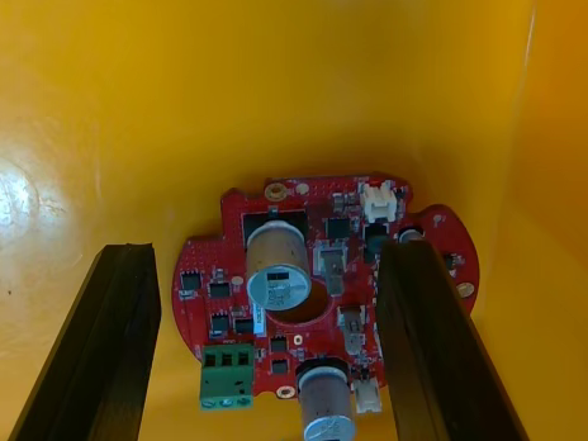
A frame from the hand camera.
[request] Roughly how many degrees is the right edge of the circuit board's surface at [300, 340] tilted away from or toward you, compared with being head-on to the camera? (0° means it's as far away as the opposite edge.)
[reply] away by 5 deg
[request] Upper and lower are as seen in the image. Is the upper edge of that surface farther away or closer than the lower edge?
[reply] closer
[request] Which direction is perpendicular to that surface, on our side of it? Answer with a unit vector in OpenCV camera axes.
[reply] x=0.06, y=0.63, z=-0.78
